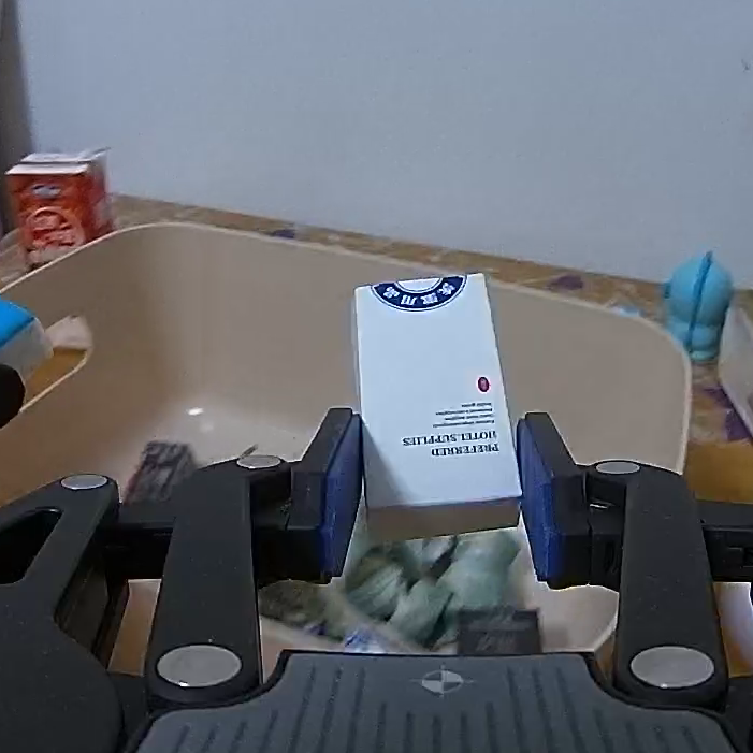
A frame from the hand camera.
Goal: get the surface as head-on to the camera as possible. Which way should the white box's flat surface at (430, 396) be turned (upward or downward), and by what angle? Turn it 34 degrees downward.
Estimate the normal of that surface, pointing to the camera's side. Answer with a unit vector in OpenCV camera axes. x=-0.10, y=-0.57, z=-0.81
